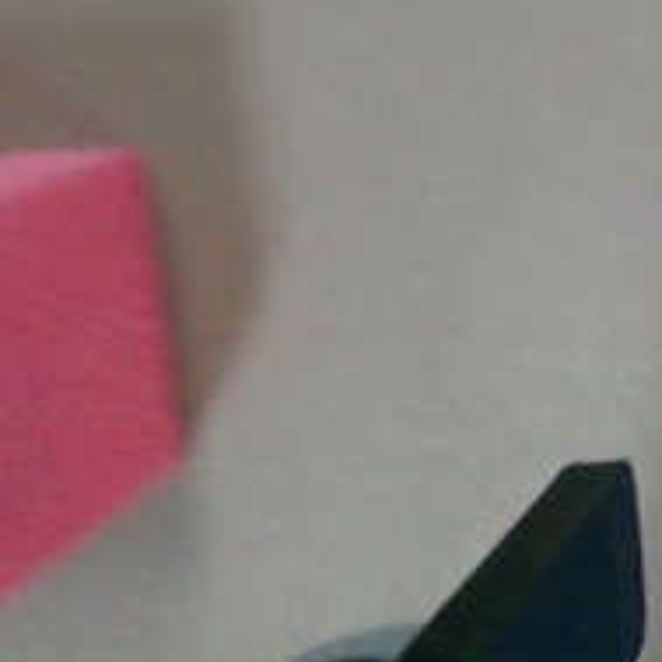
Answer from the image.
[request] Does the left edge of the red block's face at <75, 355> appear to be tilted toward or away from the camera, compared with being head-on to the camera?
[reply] Toward the camera.
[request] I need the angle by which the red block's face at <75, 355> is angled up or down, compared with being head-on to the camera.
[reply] 1 degree up.
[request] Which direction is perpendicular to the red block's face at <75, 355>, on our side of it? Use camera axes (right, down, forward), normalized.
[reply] (0.90, -0.02, -0.44)
